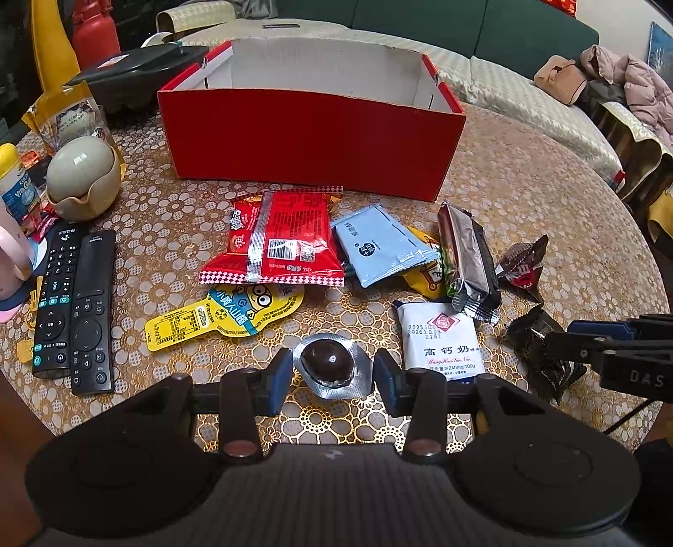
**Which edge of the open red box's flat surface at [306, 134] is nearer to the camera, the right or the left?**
Right

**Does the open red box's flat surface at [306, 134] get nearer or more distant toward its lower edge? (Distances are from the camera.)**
More distant

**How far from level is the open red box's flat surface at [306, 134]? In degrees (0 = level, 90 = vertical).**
85°

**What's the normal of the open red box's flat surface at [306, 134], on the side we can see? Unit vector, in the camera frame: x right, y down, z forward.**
x=-0.08, y=0.85, z=-0.52

